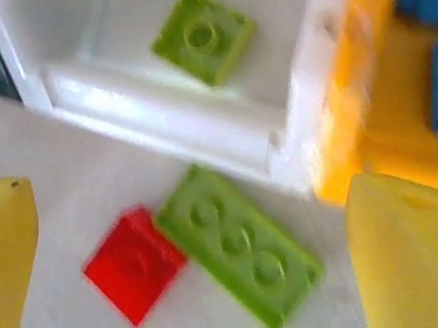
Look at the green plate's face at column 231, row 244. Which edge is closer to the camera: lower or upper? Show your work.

Normal (right, down, forward): (-0.22, 0.08, -0.97)
Result: Upper.

